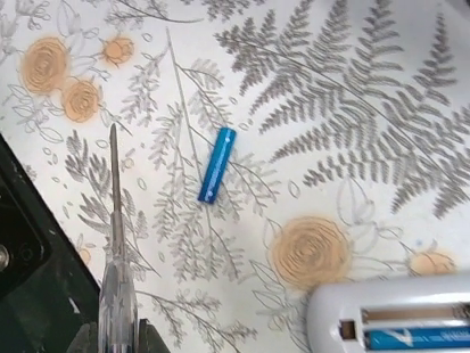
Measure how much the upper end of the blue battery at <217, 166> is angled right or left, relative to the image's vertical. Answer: 17 degrees right
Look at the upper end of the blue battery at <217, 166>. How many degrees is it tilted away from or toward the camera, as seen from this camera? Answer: 11 degrees away
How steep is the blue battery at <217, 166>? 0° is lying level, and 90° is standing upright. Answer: 2 degrees
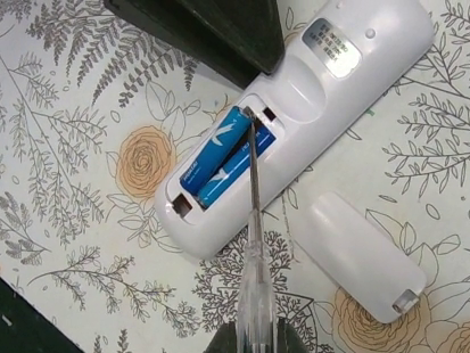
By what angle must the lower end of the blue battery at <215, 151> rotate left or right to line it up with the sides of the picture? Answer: turn it 36 degrees right
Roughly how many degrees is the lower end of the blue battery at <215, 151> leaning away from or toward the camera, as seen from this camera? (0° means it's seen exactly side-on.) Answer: 18 degrees away
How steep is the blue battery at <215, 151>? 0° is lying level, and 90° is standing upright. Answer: 8 degrees
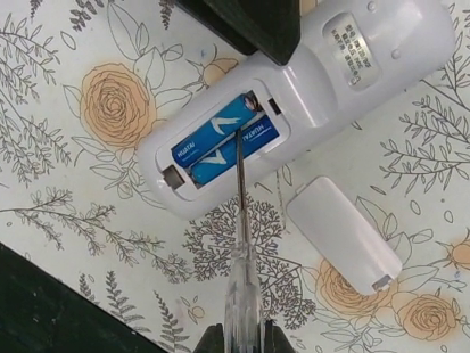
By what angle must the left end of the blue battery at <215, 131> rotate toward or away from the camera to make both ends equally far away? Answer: turn it 19 degrees toward the camera
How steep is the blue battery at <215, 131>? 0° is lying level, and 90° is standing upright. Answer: 1 degree
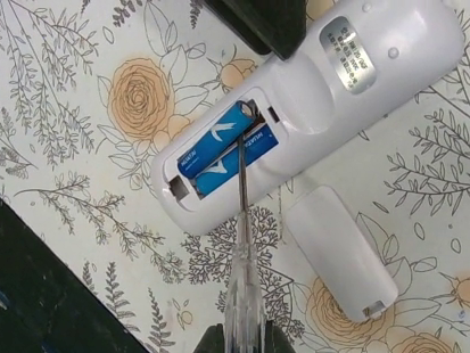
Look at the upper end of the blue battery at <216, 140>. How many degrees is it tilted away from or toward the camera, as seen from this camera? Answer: 19 degrees toward
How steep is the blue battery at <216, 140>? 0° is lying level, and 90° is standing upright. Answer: 2 degrees
